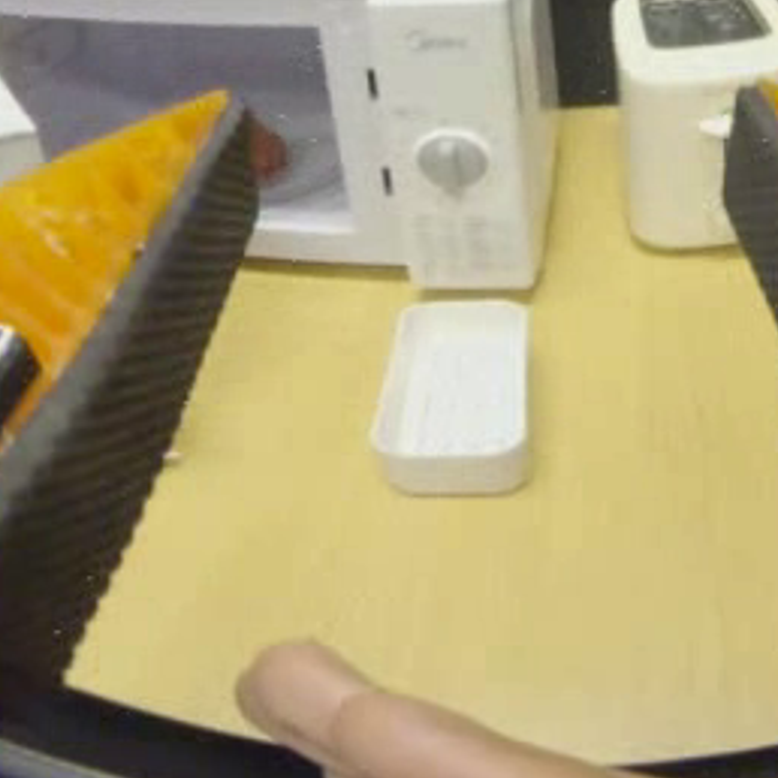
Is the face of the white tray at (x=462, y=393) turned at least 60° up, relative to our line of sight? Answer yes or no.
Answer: no
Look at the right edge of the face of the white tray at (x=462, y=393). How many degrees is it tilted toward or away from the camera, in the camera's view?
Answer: toward by 12°
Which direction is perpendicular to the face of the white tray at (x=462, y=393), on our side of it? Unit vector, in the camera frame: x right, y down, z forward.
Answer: (-0.18, -0.69, -0.70)
